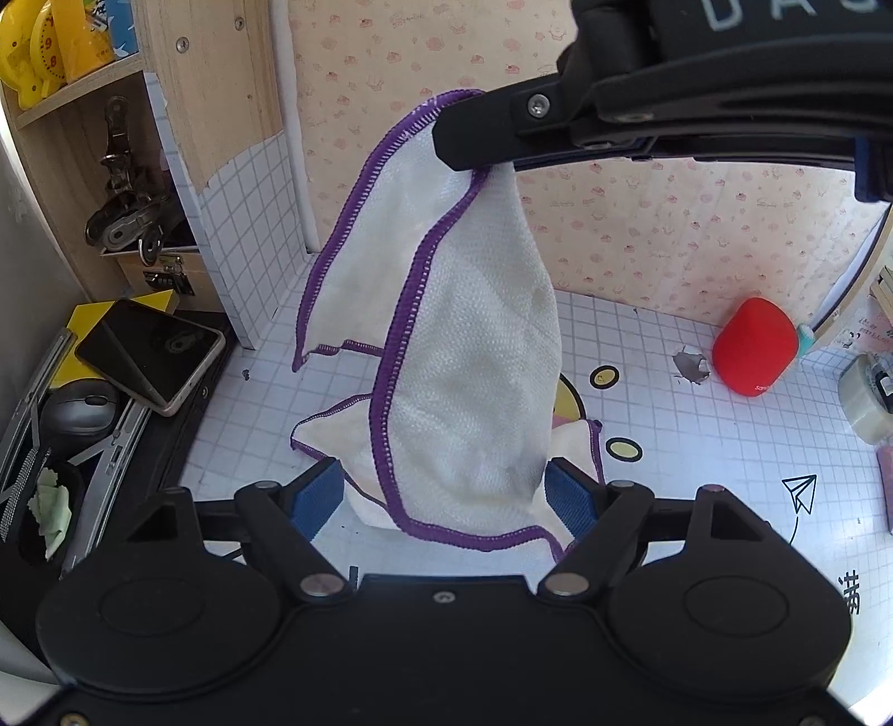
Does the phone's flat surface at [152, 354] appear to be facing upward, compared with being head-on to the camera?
yes
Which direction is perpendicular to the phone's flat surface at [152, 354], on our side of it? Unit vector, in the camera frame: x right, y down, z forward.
(0.01, -0.63, -0.78)
